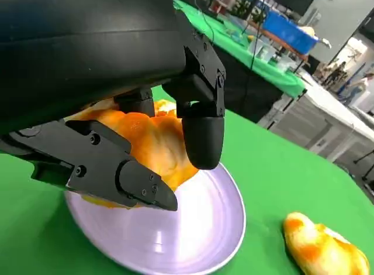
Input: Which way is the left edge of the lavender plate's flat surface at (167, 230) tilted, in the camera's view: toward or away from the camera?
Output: Toward the camera.
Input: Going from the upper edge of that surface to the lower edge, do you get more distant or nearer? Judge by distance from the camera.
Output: Nearer.
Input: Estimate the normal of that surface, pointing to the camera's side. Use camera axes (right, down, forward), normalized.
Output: x=0.44, y=-0.75, z=-0.50
